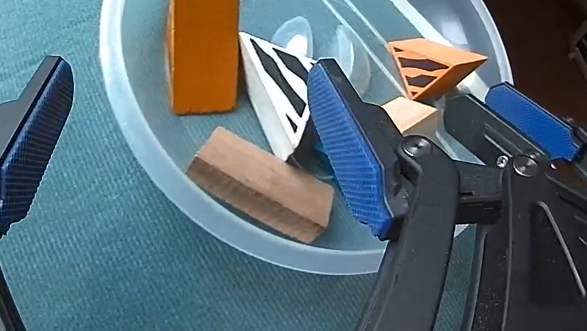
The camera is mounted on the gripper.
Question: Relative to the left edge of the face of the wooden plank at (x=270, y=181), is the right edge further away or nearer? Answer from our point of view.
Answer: Further away.

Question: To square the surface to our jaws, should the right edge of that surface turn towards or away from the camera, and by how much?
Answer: Turn it towards the camera by 20 deg.

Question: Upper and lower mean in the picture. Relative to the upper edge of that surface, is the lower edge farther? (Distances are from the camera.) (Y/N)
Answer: N

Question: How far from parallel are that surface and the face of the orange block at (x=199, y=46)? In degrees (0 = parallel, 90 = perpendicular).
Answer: 69 deg.

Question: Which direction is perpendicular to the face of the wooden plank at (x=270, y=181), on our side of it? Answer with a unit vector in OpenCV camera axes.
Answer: [0.49, -0.62, -0.61]

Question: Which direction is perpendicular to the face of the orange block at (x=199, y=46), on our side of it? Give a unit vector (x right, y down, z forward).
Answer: [0.32, 0.48, -0.82]

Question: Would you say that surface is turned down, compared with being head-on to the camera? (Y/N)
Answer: Y

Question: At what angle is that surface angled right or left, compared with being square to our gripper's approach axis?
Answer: Right by 4 deg.

